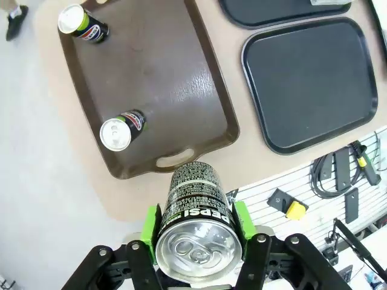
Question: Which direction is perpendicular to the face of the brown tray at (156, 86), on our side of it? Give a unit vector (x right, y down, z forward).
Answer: (-0.01, 0.27, -0.96)

